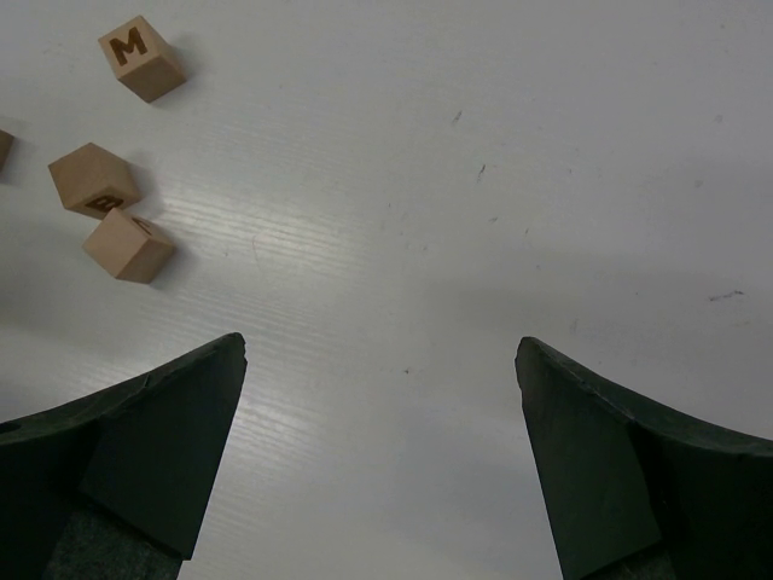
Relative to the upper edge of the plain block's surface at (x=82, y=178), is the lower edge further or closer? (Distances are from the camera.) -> Closer.
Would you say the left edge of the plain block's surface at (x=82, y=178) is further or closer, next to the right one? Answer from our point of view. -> Further.
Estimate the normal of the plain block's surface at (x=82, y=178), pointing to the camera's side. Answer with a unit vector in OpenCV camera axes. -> x=-0.09, y=-0.08, z=-0.99
